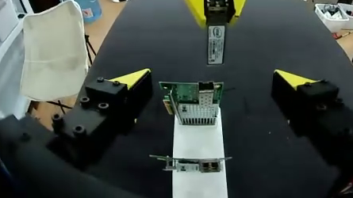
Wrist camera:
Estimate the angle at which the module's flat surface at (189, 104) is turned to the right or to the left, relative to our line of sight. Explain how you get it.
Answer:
Normal (right, down, forward): (-0.11, 0.87, -0.49)
Result: 7° left.
